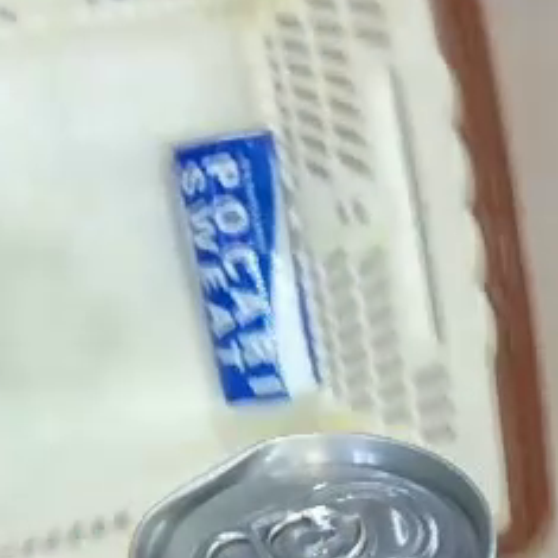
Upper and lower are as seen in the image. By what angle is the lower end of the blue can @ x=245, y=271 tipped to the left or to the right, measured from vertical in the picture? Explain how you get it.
Ends: lower x=271, y=404; upper x=219, y=137
Result: 11 degrees to the right.
